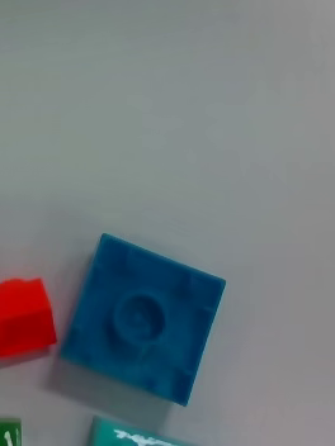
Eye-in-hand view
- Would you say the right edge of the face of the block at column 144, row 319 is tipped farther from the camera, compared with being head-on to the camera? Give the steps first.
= Normal (right, down, forward): x=0.20, y=-0.13, z=-0.97
Result: Yes.
